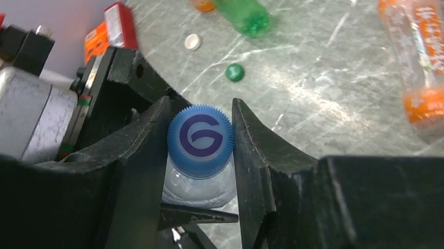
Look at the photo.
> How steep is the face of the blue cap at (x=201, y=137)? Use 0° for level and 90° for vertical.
33°
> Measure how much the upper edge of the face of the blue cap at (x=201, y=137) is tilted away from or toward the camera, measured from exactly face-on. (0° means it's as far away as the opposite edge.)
2° away
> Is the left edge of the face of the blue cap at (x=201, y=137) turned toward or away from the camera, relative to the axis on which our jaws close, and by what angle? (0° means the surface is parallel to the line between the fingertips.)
2° toward
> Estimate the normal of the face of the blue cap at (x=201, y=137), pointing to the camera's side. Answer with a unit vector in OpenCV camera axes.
(0.05, -0.08, -1.00)
